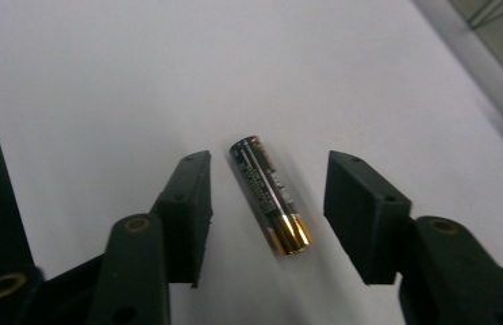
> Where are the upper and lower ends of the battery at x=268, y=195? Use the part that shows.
x=242, y=139 and x=296, y=254
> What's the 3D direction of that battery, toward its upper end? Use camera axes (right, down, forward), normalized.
(-0.41, -0.88, 0.23)
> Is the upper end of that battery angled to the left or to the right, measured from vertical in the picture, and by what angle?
25 deg to the left
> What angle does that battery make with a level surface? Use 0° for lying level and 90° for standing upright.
1 deg
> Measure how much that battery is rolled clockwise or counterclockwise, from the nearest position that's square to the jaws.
28 deg counterclockwise
